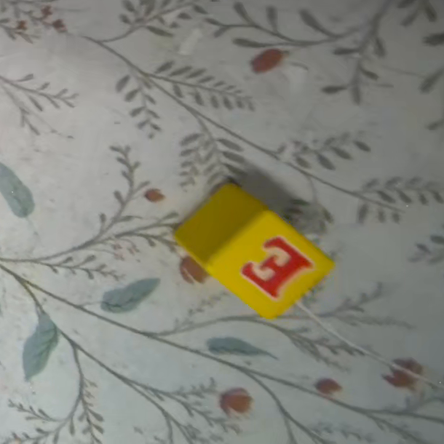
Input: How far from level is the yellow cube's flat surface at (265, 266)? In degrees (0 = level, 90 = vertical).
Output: 1°
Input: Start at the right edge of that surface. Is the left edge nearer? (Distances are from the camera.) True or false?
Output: True
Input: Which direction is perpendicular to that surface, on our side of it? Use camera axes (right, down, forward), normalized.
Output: x=0.50, y=0.45, z=-0.74
